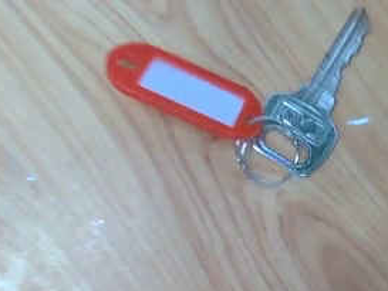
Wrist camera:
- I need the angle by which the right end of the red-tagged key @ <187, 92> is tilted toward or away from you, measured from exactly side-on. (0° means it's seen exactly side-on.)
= Toward by 12°
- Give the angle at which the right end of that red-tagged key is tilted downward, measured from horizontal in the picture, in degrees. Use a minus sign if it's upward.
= 24
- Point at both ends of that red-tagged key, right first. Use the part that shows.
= <262, 125> and <107, 57>
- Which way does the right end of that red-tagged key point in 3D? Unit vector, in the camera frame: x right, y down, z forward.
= [0.91, 0.37, -0.16]
